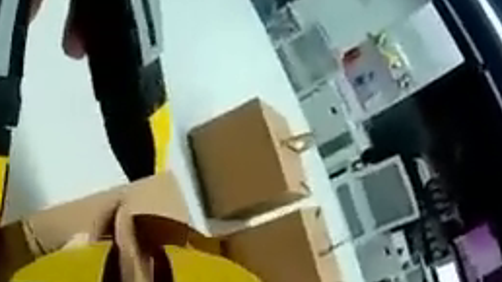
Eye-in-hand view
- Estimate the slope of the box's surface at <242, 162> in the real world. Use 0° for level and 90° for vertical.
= 89 degrees
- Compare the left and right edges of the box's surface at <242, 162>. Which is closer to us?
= Right
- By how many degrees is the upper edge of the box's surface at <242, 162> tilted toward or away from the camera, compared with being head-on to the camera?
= Away by 8 degrees
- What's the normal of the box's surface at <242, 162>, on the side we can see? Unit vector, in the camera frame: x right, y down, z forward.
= (-0.36, -0.17, -0.92)
